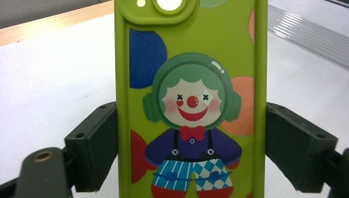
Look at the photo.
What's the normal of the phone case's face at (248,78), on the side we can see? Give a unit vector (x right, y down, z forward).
[0.01, 0.15, -0.99]
